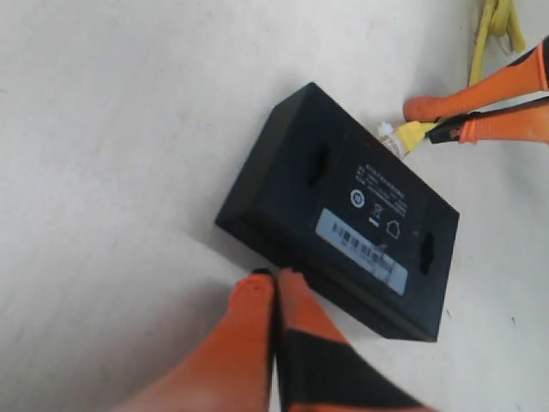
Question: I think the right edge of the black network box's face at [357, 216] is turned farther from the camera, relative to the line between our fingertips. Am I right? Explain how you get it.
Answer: Normal (right, down, forward): (0.56, -0.21, -0.80)
Line between the fingertips: (1.00, 0.00, 0.00)
Result: yes

